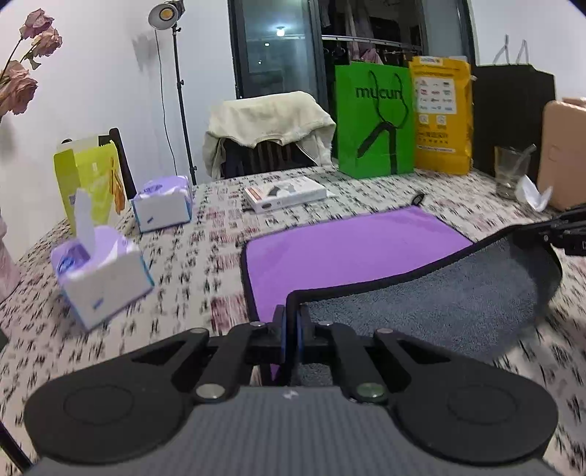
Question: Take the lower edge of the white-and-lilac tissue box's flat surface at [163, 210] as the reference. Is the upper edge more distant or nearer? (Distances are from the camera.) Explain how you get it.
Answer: Normal (right, down, forward): [0.33, 0.40, -0.86]
Result: Nearer

